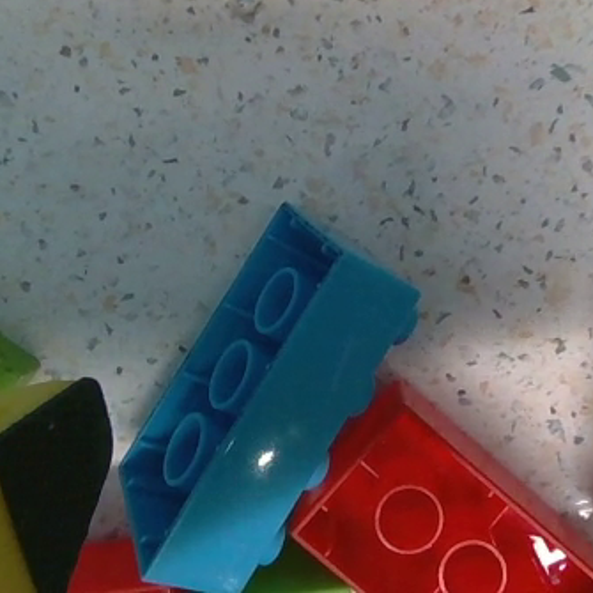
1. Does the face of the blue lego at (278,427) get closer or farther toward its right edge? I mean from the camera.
farther
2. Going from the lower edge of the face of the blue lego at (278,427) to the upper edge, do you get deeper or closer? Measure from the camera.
closer
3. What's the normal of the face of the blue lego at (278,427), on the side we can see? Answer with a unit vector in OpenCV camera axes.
(0.20, 0.33, -0.92)
